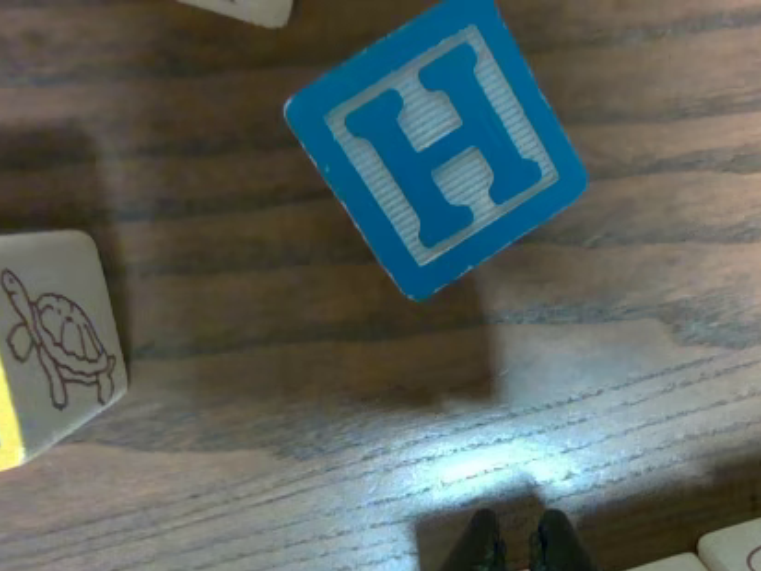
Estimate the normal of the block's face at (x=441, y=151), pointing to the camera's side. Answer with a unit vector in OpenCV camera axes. x=-0.05, y=0.13, z=-0.99
